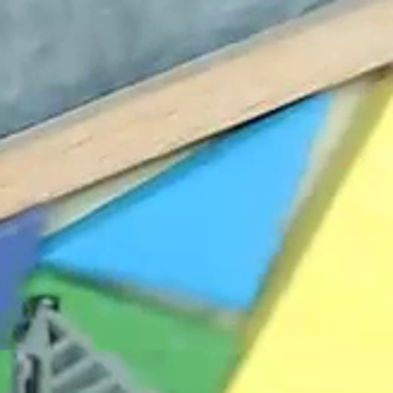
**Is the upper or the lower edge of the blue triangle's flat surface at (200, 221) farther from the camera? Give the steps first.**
Normal (right, down, forward): x=0.29, y=0.21, z=-0.94
Result: lower

